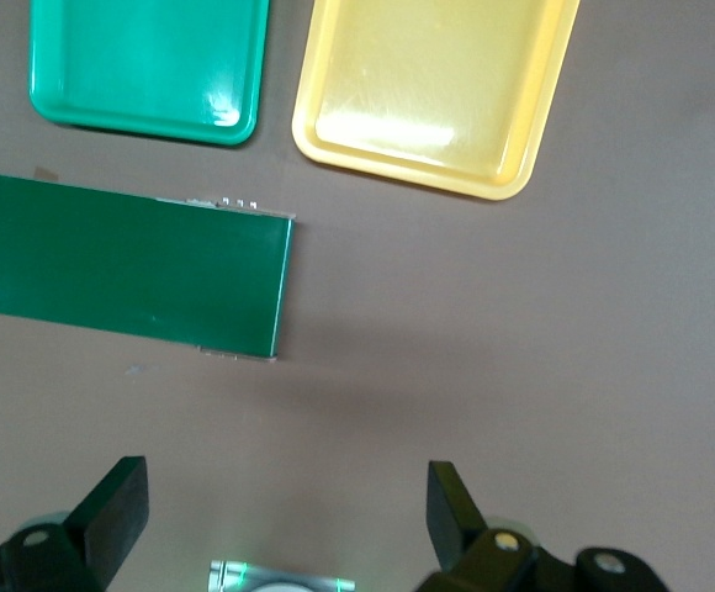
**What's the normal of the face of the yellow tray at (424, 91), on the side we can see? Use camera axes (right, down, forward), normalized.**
(0.03, 0.18, -0.98)

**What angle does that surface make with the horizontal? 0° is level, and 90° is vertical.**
0 degrees

